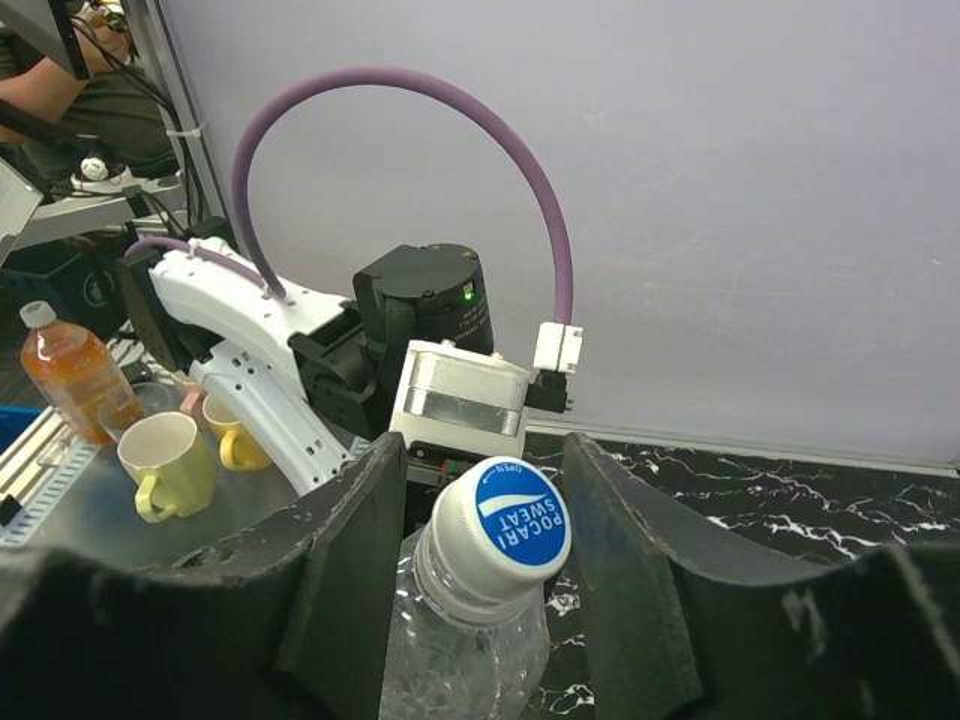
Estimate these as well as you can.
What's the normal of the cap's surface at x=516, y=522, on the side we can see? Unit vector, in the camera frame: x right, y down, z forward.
(0.28, -0.47, -0.83)
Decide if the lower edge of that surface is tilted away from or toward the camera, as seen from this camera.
Toward the camera
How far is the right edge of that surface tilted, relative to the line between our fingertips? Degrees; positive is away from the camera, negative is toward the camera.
17
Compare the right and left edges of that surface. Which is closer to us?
The left edge
